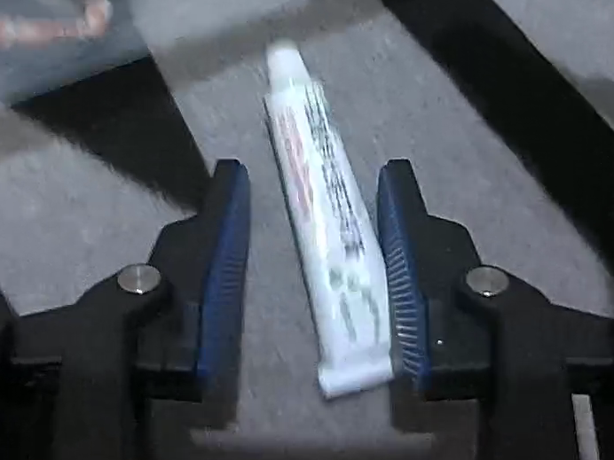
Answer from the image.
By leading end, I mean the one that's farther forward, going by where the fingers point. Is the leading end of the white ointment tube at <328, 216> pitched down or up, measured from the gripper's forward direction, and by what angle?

up by 35 degrees

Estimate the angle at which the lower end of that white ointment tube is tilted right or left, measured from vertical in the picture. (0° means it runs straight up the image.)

right by 14 degrees

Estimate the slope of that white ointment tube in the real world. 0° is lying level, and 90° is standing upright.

0 degrees

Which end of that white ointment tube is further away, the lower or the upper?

the upper end

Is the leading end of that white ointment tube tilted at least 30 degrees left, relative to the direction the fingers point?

nope

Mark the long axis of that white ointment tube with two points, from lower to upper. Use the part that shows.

<373, 389> and <284, 42>

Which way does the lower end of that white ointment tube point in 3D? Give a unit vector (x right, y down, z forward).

[0.21, 0.92, -0.33]

